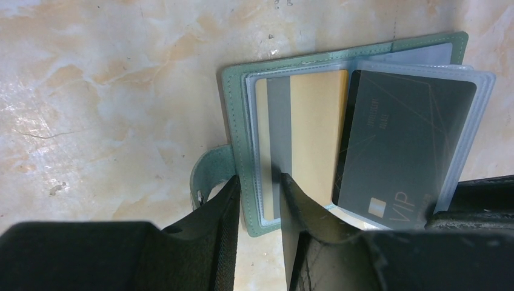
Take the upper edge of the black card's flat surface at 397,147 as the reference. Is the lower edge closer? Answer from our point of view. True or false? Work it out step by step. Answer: Normal (right, down, forward): x=-0.71, y=0.25, z=-0.66
Result: false
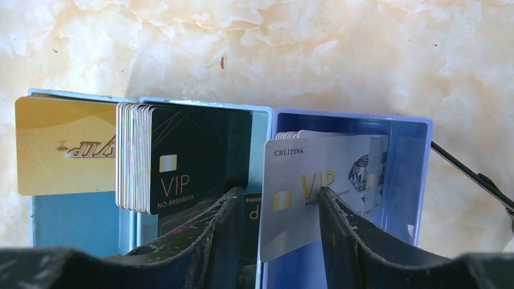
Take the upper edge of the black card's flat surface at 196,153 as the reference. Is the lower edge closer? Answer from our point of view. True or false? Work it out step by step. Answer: Normal (right, down, forward): x=0.85, y=0.13, z=-0.51
Result: false
